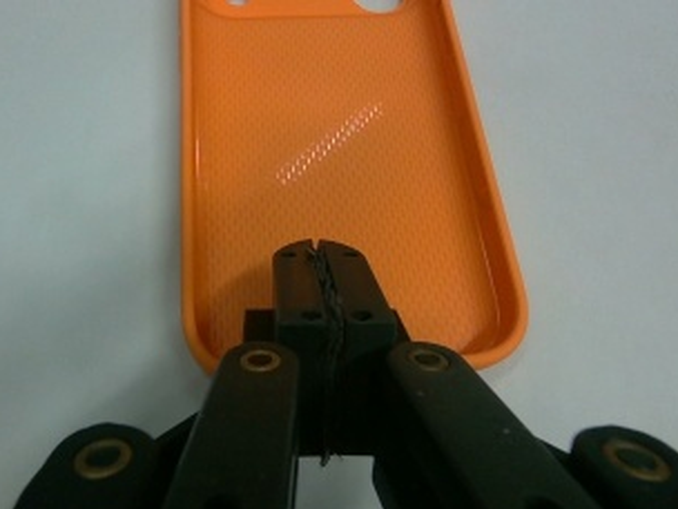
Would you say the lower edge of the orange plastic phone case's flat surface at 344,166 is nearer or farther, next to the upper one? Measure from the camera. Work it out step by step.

Normal (right, down, forward): (0.16, -0.38, -0.91)
Result: nearer

